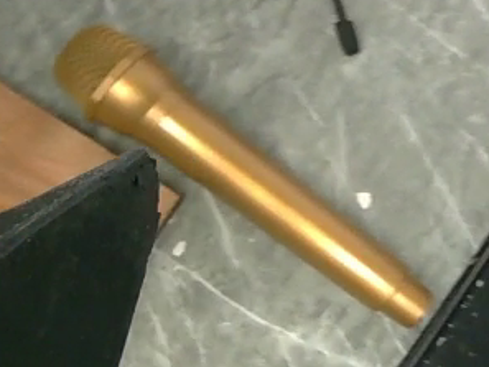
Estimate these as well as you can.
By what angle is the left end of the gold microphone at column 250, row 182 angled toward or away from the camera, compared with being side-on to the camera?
3 degrees toward
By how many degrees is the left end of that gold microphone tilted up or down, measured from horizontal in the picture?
37 degrees up
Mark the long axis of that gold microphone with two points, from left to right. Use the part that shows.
column 67, row 43 and column 426, row 315
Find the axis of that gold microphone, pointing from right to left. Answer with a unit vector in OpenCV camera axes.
x=-0.79, y=-0.61, z=-0.04
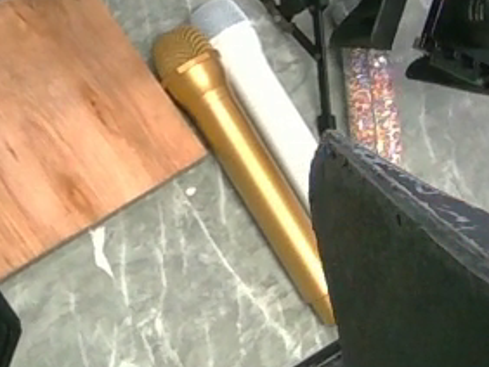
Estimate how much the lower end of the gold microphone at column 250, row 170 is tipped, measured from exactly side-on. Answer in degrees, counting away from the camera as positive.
1
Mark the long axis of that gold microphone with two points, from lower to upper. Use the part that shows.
column 339, row 321 and column 169, row 31
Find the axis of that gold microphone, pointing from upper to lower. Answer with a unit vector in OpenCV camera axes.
x=0.50, y=0.87, z=0.03
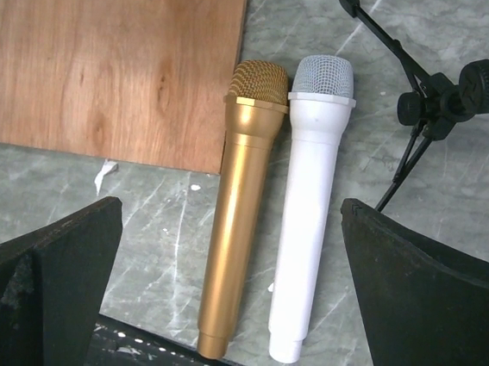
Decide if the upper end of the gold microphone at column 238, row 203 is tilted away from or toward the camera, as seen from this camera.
toward
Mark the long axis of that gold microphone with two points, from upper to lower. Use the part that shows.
column 264, row 61 and column 209, row 358
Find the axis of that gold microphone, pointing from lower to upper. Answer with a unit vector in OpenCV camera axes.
x=0.18, y=-0.96, z=-0.19
